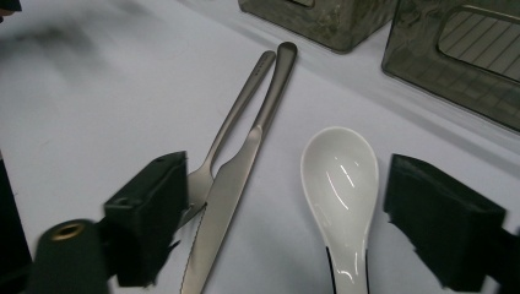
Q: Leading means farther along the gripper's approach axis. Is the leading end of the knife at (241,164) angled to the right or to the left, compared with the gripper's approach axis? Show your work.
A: Ends: upper (296,45); lower (181,293)
Axis, lower to upper (right, down, forward): x=0.35, y=-0.79, z=0.51
Fingers: x=-0.01, y=-0.31, z=0.95
Result: right
